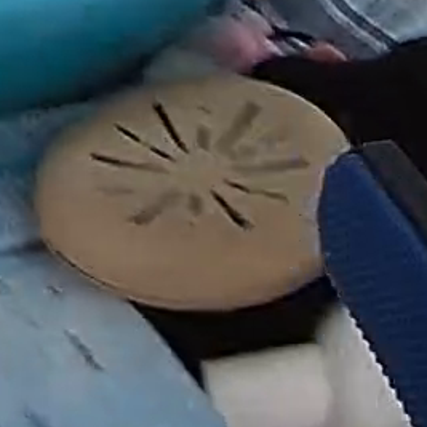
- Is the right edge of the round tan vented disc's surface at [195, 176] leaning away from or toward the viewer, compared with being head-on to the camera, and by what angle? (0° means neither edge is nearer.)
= 0 deg
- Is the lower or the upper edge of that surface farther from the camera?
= upper
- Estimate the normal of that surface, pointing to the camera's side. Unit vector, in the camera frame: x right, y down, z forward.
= (0.01, -0.68, -0.73)
